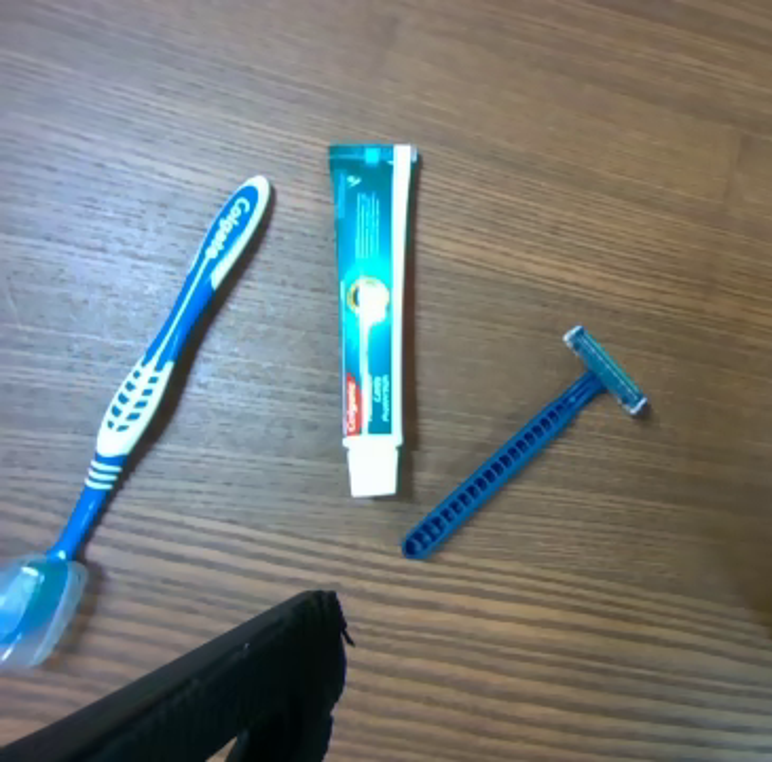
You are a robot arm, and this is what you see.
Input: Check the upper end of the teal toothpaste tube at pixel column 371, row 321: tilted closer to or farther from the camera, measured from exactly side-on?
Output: farther
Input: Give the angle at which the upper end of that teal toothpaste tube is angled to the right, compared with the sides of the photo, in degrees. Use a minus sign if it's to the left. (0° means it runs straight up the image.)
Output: -1
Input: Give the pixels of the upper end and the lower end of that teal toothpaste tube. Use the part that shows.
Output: column 370, row 140 and column 374, row 495
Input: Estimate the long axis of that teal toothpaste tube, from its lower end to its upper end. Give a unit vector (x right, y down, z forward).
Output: x=-0.02, y=-0.98, z=0.21
